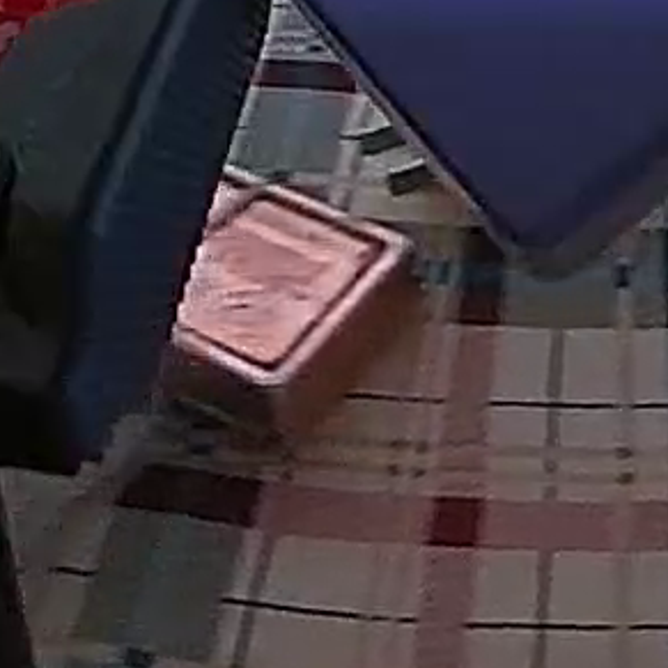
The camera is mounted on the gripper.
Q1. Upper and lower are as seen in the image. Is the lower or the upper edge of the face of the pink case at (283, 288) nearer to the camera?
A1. the lower edge

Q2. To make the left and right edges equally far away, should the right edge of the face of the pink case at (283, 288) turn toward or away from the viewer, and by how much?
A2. turn it away from the viewer by 6 deg

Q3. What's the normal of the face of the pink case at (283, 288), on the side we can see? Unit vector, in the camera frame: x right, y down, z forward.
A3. (-0.05, -0.68, -0.73)

